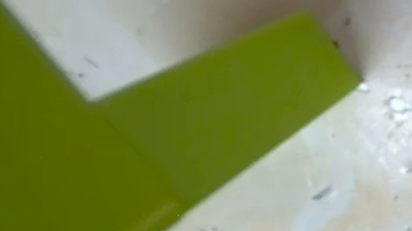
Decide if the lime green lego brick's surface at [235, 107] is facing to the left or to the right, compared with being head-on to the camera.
to the right
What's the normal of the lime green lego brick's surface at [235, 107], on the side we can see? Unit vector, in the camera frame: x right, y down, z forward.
(0.55, -0.40, -0.74)
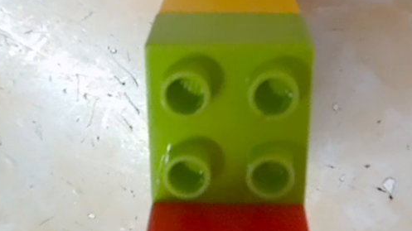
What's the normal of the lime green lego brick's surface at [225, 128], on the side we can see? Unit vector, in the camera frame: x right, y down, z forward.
(-0.01, 0.39, -0.92)
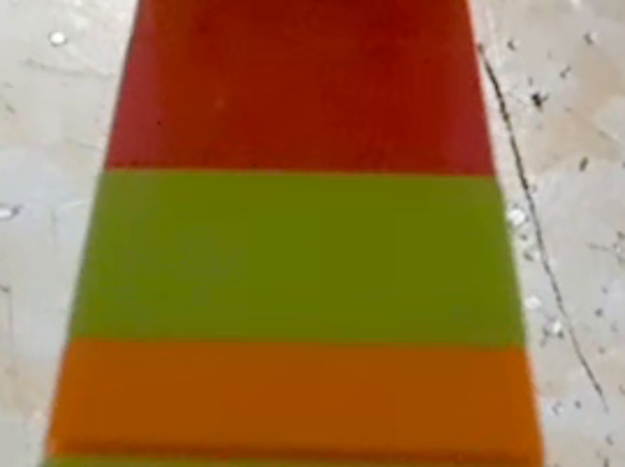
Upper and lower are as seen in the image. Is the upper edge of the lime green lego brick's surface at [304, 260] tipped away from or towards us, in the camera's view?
away from us
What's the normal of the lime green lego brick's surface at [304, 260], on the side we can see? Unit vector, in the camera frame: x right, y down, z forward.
(0.00, -0.78, -0.62)
